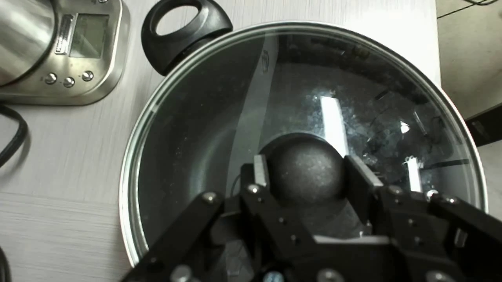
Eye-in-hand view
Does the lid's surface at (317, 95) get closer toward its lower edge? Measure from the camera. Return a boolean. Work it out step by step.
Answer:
Normal (right, down, forward): (-0.11, -0.11, -0.99)
Result: true
